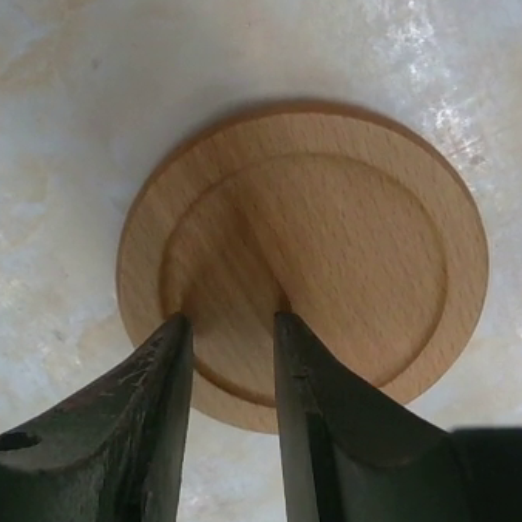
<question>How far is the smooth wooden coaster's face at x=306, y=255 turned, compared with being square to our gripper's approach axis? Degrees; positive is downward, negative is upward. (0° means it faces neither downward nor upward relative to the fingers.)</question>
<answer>-26</answer>
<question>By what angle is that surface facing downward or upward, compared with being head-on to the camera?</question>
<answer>downward by 25°</answer>
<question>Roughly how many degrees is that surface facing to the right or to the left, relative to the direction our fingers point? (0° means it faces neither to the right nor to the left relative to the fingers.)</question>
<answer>to the left by 2°</answer>
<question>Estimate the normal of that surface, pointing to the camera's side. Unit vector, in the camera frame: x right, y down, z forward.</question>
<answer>(-0.01, 0.43, -0.91)</answer>
